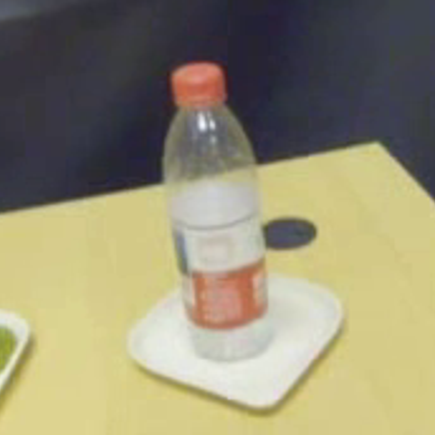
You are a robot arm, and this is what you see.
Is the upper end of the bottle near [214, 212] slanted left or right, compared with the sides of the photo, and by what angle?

8 degrees left.

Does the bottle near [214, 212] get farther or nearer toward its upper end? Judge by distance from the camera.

Nearer.

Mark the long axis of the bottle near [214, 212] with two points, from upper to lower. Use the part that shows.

[192, 63] and [234, 361]

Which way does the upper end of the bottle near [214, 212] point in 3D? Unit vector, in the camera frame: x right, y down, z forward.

x=-0.11, y=-0.92, z=-0.37

